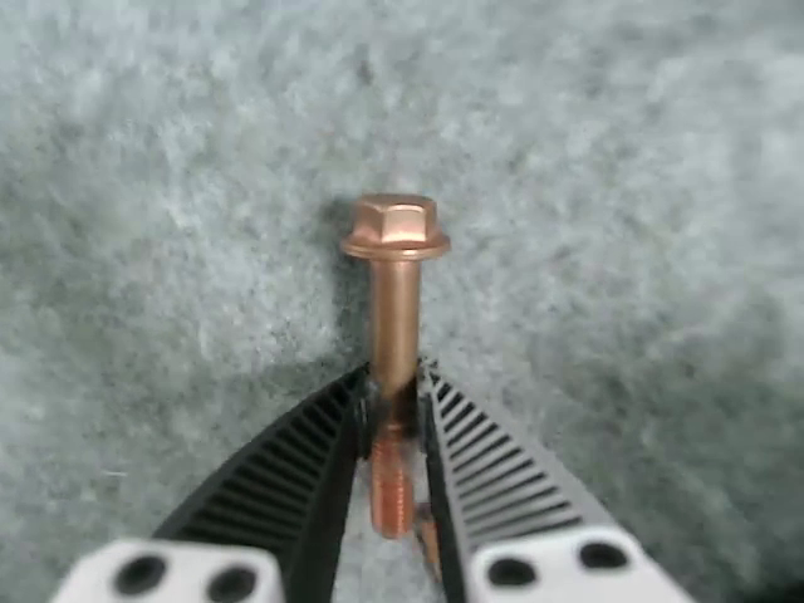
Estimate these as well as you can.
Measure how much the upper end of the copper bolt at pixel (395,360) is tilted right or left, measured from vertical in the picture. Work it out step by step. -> Ends: upper (396,195); lower (393,537)
Result: 0°
